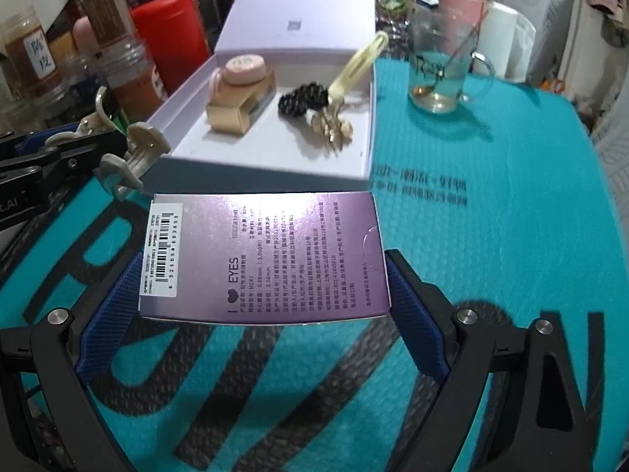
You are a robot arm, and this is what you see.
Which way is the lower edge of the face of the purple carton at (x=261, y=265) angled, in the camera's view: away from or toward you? Toward me.
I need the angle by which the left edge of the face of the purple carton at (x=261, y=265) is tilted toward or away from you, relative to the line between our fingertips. 2° away from me.
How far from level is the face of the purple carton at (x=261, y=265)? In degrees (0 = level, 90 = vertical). 16°.
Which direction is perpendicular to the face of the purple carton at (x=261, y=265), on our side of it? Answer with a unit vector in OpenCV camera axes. x=0.11, y=-0.34, z=-0.93
